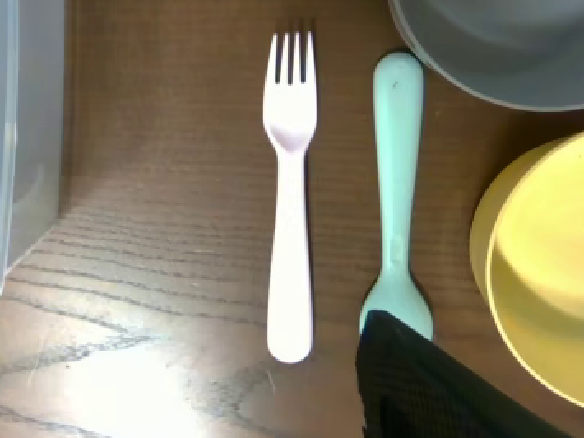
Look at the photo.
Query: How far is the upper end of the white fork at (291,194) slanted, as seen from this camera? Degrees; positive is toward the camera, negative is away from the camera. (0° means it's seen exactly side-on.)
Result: 8
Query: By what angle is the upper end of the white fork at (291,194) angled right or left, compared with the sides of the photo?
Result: 1° right
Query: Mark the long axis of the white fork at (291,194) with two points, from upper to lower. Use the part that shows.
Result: (293,32) and (288,363)
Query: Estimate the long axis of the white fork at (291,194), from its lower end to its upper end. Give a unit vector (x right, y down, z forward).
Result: [0.03, -0.99, -0.17]
